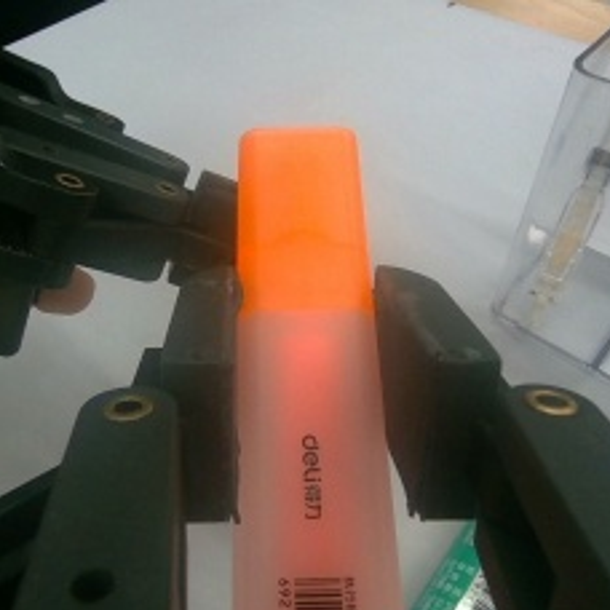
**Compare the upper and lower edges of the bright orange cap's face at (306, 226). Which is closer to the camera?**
lower

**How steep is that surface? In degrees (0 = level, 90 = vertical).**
18°

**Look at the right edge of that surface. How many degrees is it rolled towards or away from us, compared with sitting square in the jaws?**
towards by 1°

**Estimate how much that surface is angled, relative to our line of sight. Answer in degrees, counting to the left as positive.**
-4

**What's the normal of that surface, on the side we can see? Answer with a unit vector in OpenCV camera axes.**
x=0.06, y=-0.37, z=-0.93

